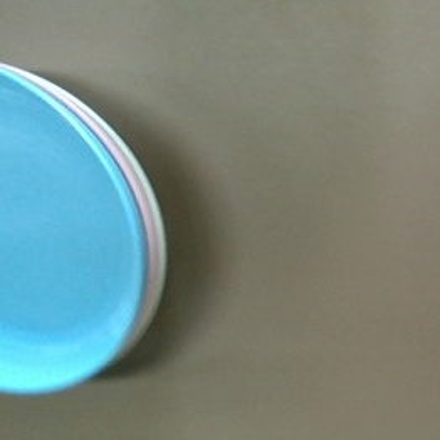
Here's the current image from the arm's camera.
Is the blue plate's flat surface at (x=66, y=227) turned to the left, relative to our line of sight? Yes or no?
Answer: yes
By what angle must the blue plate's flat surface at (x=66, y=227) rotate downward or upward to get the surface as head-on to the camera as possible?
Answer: turn it 12° up
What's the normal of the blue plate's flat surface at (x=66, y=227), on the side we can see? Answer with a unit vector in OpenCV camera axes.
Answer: (-0.50, 0.14, -0.86)
